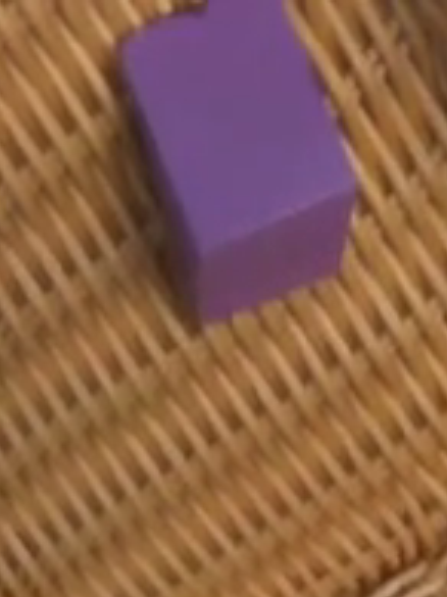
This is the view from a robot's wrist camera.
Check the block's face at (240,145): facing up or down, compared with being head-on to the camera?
up
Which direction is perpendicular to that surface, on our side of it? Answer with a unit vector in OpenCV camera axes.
[0.04, -0.18, -0.98]
